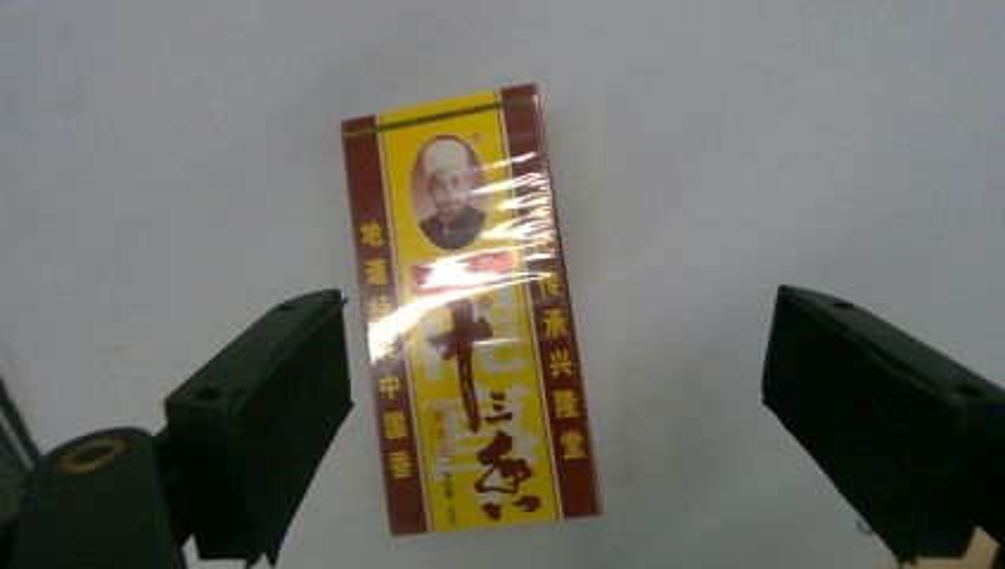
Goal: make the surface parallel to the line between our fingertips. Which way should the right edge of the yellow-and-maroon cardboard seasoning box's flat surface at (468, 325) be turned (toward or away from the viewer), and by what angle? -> turn it away from the viewer by 6°
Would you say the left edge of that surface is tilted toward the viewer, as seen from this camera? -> no
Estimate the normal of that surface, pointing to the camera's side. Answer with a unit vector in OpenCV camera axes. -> x=-0.10, y=-0.08, z=-0.99
